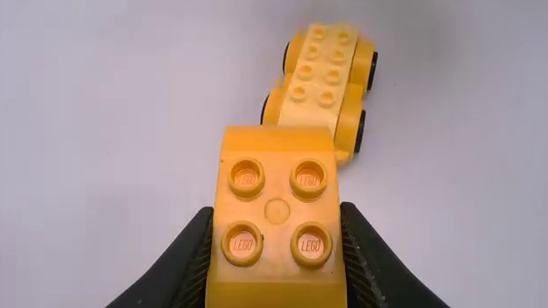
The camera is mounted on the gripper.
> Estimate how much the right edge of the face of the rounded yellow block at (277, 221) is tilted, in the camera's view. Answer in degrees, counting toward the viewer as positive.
1
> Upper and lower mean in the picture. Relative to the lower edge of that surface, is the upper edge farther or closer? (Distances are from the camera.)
farther
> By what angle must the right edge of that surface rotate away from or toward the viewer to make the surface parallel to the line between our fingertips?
turn it away from the viewer by 1 degree
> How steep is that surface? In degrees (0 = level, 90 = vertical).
5 degrees
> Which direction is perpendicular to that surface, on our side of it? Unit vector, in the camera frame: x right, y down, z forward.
x=-0.03, y=-0.41, z=-0.91
